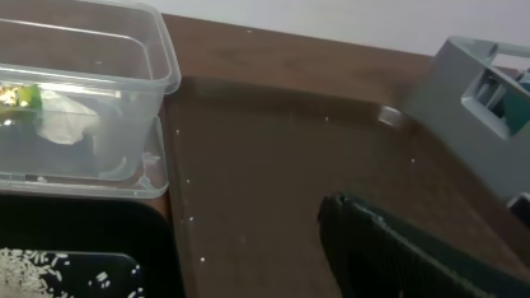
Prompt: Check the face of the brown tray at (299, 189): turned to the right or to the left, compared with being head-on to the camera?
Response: to the right

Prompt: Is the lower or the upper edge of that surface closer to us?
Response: the lower edge

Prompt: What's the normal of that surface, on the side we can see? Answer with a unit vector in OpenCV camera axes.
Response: (0.35, -0.74, -0.58)

